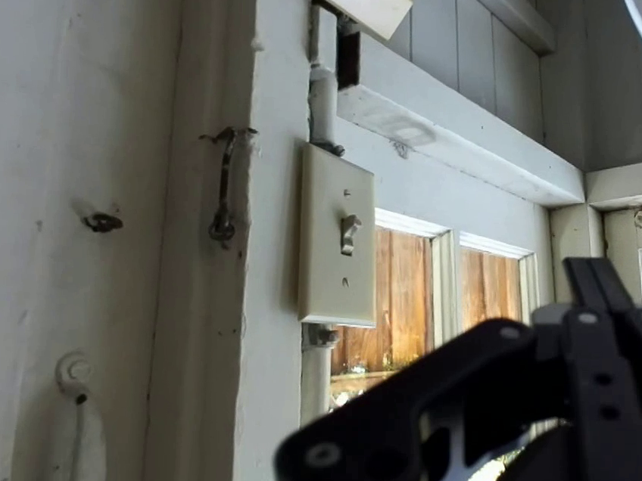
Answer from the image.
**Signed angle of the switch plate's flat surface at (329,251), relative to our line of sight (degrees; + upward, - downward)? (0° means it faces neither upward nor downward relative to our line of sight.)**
12

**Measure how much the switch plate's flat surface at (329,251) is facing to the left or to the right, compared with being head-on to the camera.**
Right by 47°

